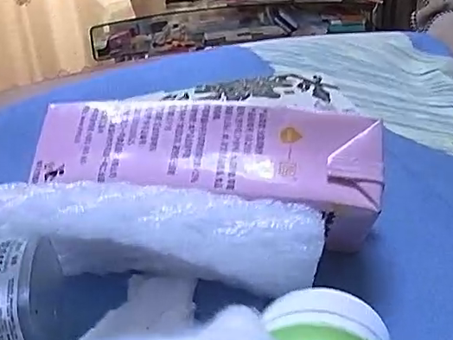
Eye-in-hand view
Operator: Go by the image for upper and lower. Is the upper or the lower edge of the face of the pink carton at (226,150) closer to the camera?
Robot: lower
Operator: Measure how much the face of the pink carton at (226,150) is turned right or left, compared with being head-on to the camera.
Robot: left by 2°
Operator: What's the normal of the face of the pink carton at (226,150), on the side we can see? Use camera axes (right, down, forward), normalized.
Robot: (-0.03, -0.47, -0.88)
